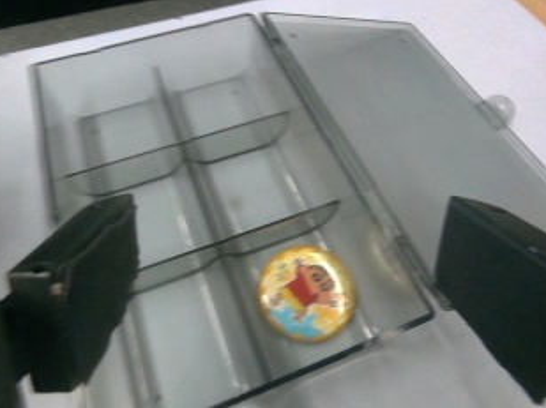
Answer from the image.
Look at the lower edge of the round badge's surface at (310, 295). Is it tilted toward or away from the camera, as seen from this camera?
toward the camera
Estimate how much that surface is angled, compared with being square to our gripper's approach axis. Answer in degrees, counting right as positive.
-3
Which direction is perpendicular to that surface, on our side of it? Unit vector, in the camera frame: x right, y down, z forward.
(0.02, -0.44, -0.90)
